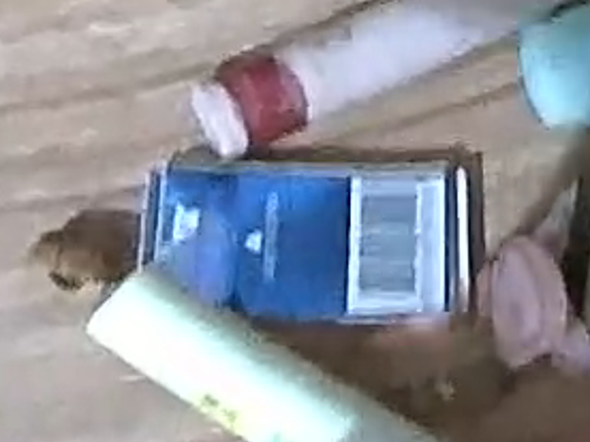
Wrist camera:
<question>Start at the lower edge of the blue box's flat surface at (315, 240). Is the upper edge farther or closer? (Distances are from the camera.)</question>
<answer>farther</answer>
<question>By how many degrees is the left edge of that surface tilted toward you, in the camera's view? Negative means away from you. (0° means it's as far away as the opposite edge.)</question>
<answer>5</answer>
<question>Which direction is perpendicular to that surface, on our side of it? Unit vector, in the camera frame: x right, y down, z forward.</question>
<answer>[0.08, -0.17, -0.98]</answer>
